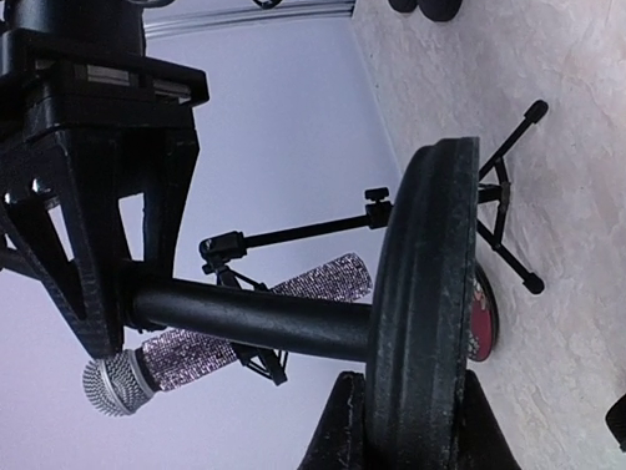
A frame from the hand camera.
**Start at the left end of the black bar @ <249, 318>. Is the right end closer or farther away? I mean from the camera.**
Closer.

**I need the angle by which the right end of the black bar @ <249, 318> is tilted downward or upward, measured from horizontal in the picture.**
12° downward.

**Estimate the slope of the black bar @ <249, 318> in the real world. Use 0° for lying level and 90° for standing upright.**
57°.

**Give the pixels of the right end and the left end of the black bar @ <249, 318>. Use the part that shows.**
<368, 338> and <131, 290>

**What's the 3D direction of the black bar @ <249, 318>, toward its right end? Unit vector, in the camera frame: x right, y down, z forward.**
x=0.93, y=0.09, z=-0.36

